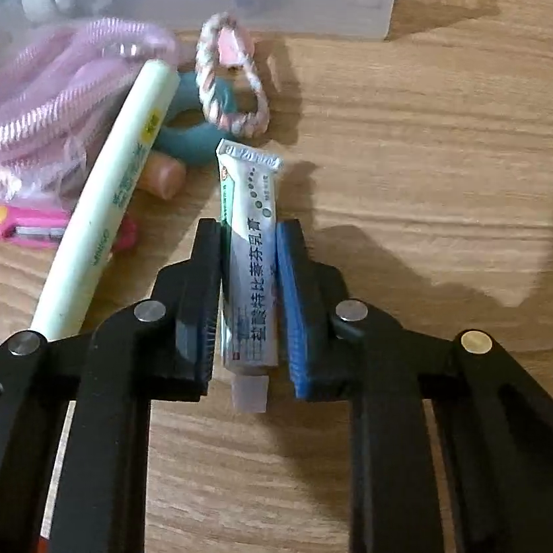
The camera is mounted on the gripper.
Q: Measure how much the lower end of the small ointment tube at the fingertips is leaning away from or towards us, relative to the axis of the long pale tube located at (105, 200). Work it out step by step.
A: Ends: lower (253, 387); upper (246, 139)
Axis, upper to lower (right, down, forward): [0.05, 0.98, -0.20]
Other ends: lower (53, 341); upper (166, 61)
Other axis, upper to lower: [-0.25, 0.96, -0.14]
Result: Towards by 5 degrees
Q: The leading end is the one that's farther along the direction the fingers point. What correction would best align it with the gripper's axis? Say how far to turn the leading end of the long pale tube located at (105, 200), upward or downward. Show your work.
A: Ends: upper (166, 61); lower (53, 341)
Axis, lower to upper (right, down, forward): [0.25, -0.96, 0.14]
Fingers: [-0.07, -0.57, 0.82]
Result: Turn it down by 48 degrees
